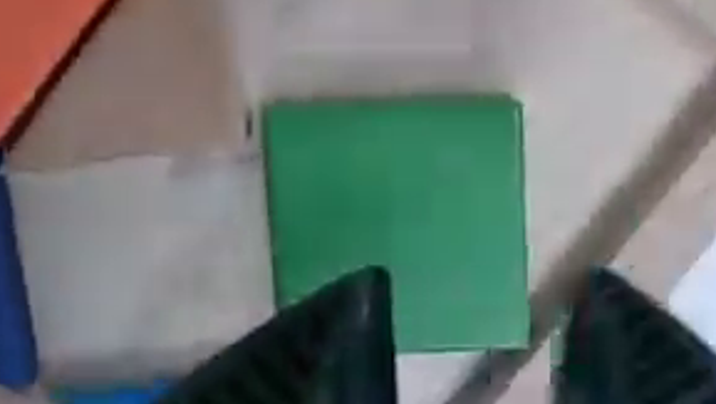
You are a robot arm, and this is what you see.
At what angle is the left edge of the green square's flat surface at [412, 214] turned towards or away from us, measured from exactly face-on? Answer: Away by 1°.
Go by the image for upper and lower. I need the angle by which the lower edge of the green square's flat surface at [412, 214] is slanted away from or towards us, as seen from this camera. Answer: Away by 13°.
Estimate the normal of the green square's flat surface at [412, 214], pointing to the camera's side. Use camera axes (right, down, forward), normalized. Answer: (-0.07, 0.22, -0.97)
